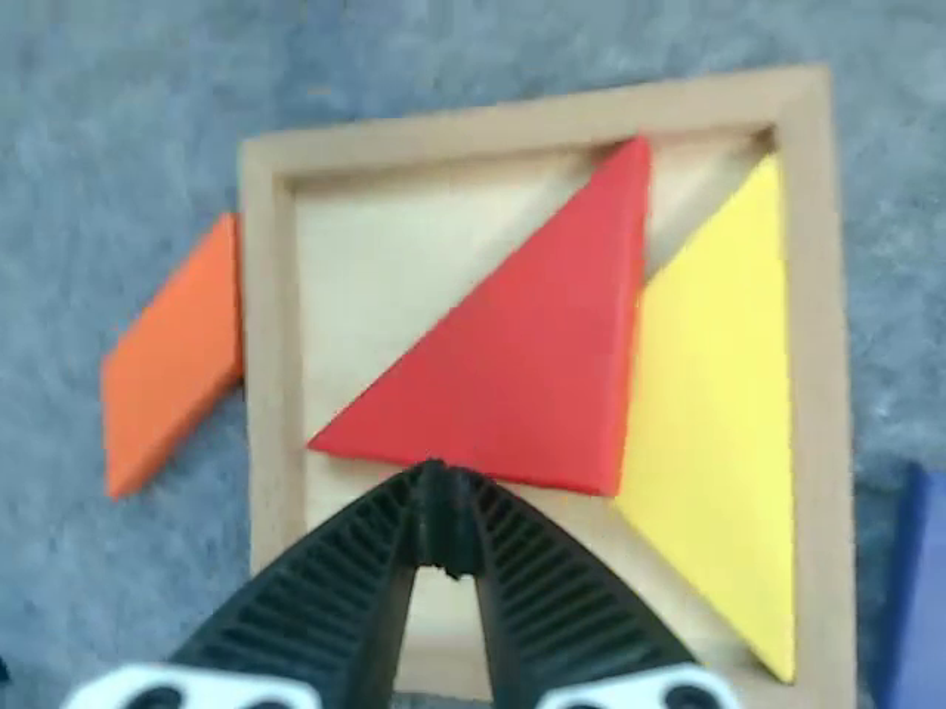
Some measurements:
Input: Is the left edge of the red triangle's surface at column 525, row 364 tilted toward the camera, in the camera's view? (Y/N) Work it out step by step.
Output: Normal (right, down, forward): (-0.32, -0.09, -0.94)
Result: N
